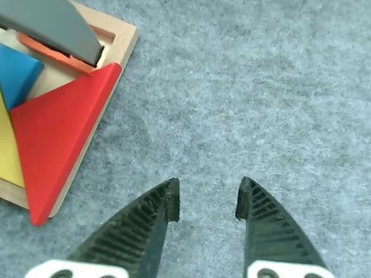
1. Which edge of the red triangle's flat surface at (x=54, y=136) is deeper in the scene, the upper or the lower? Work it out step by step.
Normal (right, down, forward): [-0.30, -0.18, -0.93]
Result: Upper
